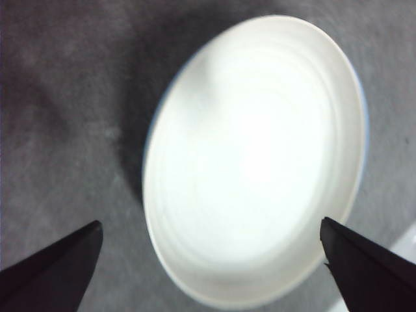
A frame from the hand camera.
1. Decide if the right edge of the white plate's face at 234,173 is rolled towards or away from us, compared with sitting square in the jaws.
Away.
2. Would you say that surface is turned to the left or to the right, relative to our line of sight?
Right.
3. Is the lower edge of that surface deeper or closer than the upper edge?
Deeper.
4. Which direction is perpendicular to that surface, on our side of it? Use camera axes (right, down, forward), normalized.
(0.48, 0.21, -0.85)
